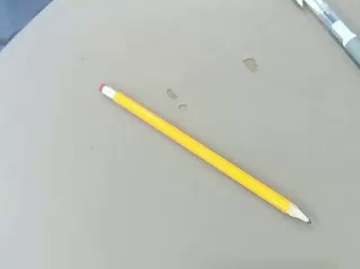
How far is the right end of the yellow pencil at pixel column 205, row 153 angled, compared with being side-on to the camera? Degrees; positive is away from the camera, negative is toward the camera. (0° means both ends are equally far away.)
-25
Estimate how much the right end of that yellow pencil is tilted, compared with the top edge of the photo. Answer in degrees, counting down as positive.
33
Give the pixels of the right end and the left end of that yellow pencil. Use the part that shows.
column 309, row 221 and column 100, row 86
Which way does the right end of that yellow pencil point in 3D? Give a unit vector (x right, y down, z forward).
x=0.75, y=0.48, z=-0.46
